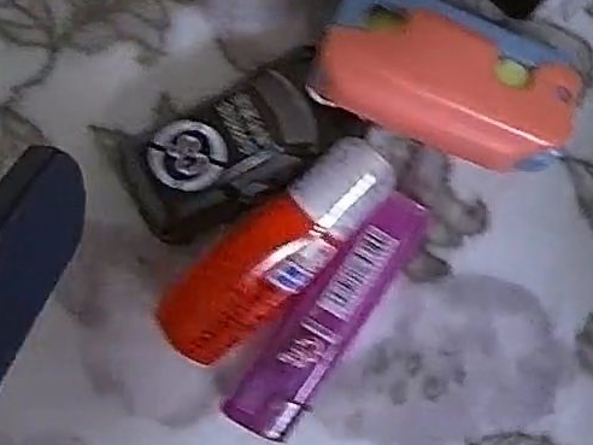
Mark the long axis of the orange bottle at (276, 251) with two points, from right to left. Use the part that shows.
(378, 153) and (172, 346)
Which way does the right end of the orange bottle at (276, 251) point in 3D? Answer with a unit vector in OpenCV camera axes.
[0.71, -0.70, -0.06]
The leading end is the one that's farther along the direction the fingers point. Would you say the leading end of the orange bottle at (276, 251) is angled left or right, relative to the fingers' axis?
Right
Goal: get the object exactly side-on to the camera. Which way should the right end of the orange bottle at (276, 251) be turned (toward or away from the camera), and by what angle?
Turn it away from the camera by 6 degrees
